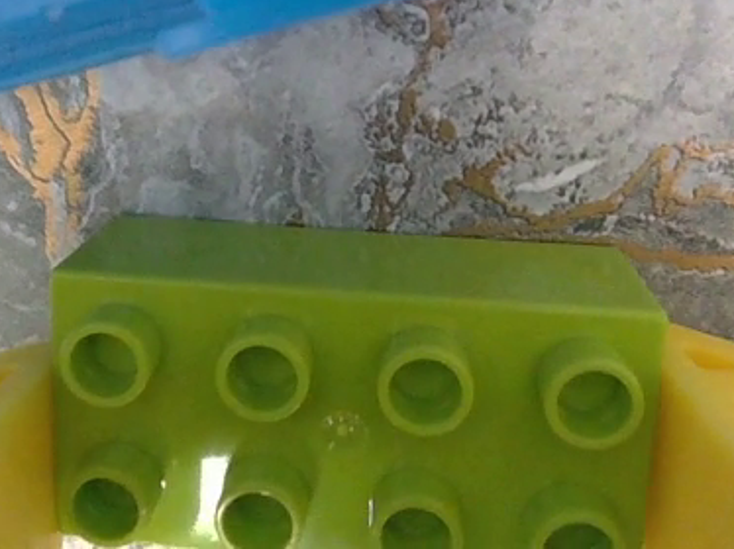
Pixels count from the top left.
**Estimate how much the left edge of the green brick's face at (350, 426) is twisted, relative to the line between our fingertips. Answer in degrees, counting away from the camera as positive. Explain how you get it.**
Normal (right, down, forward): x=-0.04, y=0.32, z=-0.95
Line between the fingertips: x=1.00, y=-0.02, z=0.03
Result: 4

